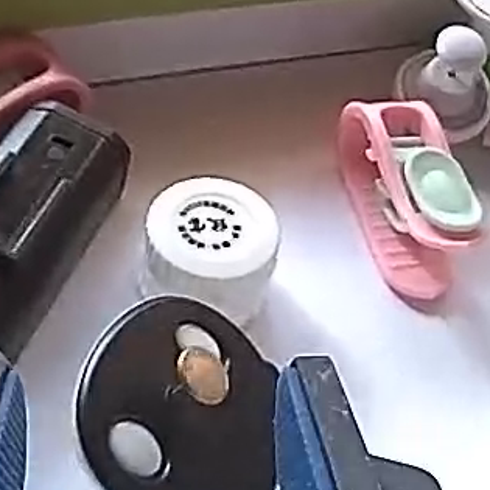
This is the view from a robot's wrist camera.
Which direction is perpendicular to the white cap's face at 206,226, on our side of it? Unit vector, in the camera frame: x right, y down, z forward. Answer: [0.15, -0.63, -0.76]
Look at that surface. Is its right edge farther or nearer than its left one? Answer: farther
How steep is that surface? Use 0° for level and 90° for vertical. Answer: 0 degrees
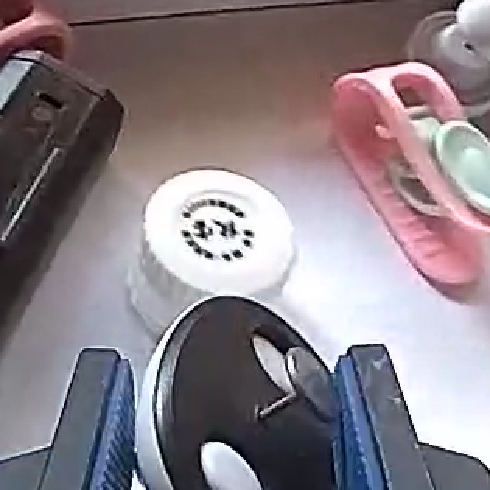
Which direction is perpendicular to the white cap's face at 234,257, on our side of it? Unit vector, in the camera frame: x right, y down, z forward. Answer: [0.24, -0.54, -0.80]
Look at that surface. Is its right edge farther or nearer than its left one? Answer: farther
